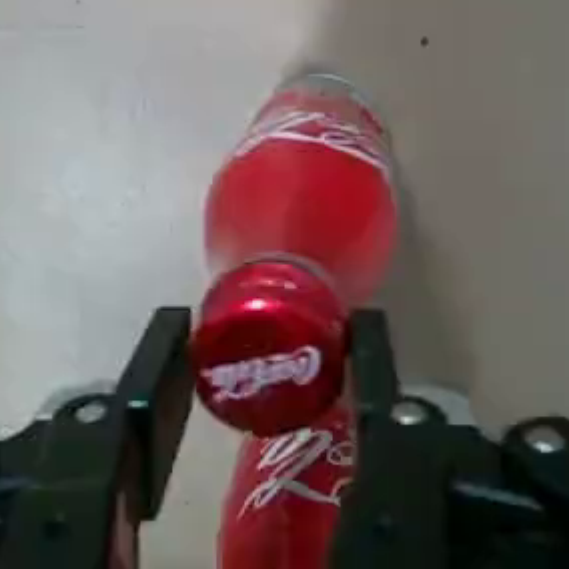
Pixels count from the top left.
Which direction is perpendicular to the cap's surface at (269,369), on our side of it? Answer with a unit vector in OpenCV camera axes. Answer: x=-0.12, y=0.35, z=-0.93
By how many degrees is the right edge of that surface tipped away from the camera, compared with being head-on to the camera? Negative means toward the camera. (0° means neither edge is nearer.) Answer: -9
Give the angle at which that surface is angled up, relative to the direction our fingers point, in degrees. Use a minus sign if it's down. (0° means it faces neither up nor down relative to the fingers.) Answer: 0
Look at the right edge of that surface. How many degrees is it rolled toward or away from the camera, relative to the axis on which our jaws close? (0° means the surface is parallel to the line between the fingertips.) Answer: toward by 4 deg
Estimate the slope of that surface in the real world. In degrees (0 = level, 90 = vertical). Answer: 4 deg
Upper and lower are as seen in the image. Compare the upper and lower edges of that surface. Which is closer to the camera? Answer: upper
